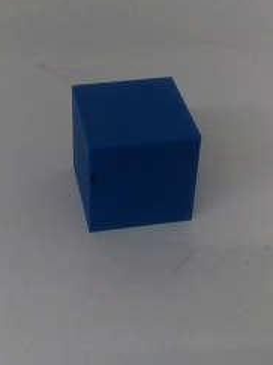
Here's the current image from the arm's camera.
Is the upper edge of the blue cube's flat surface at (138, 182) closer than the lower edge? yes
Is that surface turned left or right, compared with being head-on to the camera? right
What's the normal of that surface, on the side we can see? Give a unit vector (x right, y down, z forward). [0.21, 0.67, -0.72]
